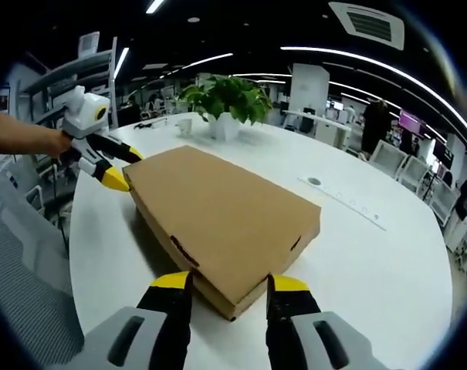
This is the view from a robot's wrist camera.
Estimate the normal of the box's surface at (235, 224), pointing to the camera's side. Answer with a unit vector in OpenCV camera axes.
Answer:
(0.00, -0.86, -0.51)
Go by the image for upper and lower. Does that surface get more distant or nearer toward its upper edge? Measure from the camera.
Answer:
more distant
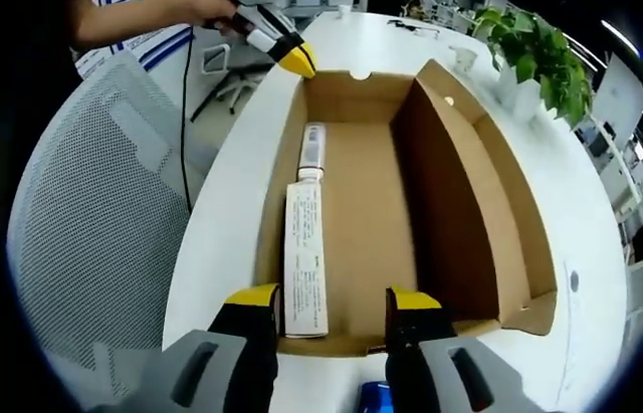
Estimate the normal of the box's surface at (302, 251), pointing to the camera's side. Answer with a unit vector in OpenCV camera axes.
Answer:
(-0.04, -0.49, -0.87)
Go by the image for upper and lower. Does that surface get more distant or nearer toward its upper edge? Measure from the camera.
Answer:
more distant
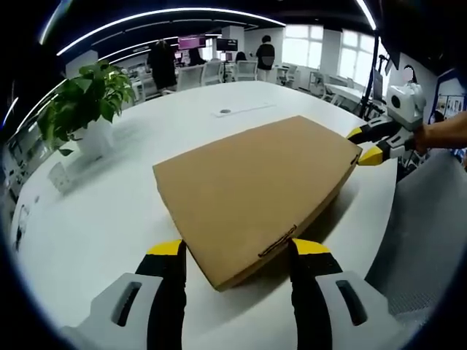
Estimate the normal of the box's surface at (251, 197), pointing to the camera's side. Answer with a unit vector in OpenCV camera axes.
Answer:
(-0.02, -0.73, -0.68)
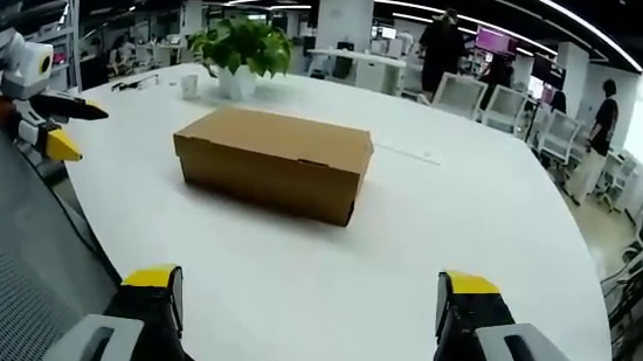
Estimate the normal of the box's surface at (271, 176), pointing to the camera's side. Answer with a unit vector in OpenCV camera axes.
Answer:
(-0.25, 0.55, -0.80)
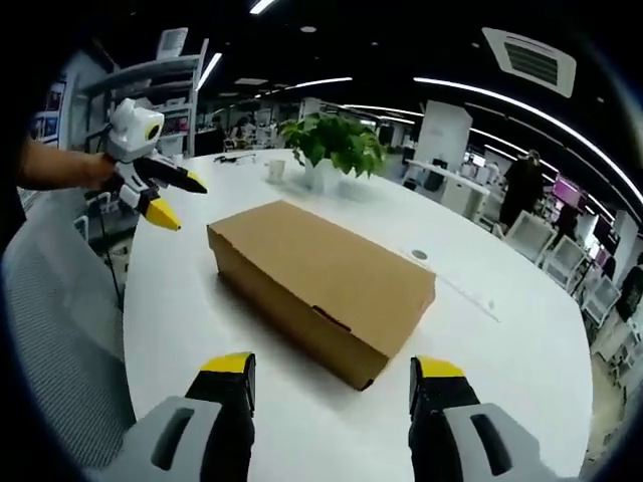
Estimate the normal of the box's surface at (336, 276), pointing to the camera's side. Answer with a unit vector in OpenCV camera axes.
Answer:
(0.12, -0.86, -0.50)
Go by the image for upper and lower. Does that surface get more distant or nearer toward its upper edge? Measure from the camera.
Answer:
more distant
